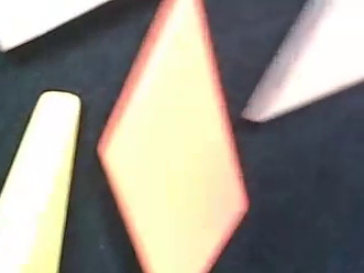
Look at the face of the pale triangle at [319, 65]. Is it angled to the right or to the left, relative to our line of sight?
right

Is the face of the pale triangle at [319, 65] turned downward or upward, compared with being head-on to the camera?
down

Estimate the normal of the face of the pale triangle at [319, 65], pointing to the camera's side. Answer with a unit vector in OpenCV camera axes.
x=0.35, y=0.21, z=-0.91

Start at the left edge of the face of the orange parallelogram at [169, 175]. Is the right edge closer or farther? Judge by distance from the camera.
farther

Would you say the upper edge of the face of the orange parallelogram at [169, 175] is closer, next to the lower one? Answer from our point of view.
yes

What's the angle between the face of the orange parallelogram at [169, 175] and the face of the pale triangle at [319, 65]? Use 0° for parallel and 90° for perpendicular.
7°

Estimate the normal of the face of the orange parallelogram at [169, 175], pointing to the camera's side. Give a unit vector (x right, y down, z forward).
x=0.47, y=0.17, z=-0.87

